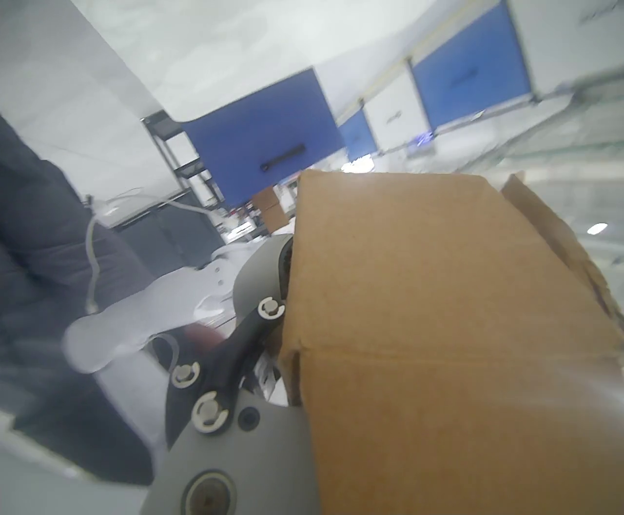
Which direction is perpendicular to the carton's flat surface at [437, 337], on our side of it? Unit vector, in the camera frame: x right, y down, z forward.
x=0.07, y=-0.61, z=-0.79
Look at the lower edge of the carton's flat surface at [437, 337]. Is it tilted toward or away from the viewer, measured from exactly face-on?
toward the viewer
